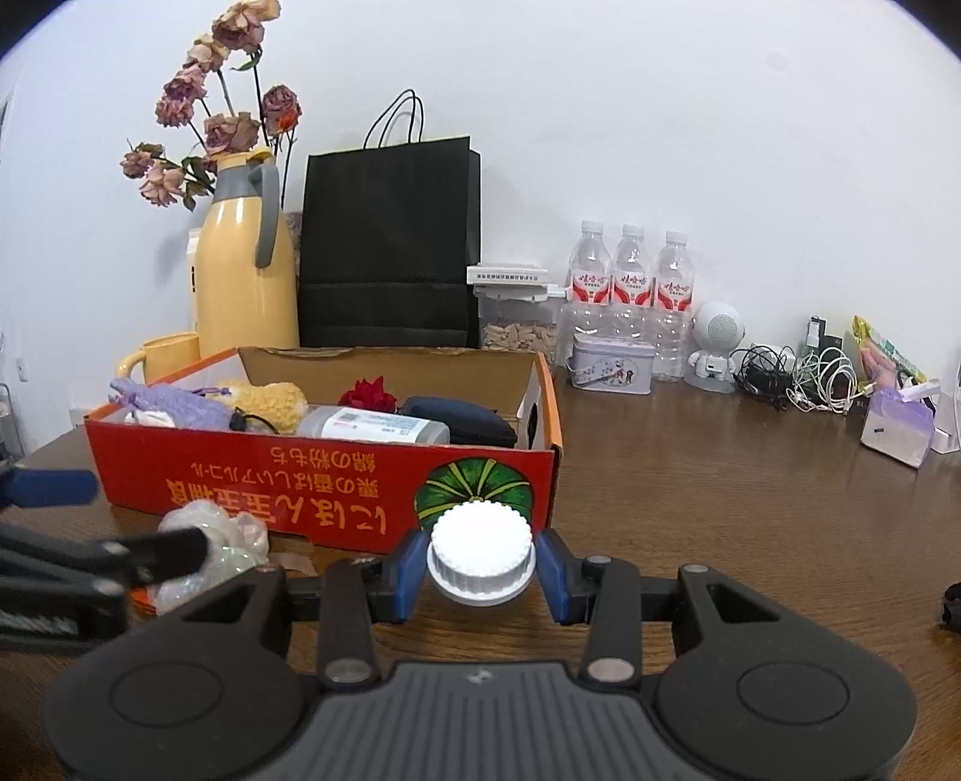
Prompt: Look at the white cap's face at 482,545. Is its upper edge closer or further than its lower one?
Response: Further.

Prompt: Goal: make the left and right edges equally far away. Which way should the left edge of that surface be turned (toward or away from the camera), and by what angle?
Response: Turn it 2° toward the camera.

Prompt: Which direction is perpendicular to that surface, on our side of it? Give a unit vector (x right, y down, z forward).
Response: (-0.03, -0.84, -0.55)

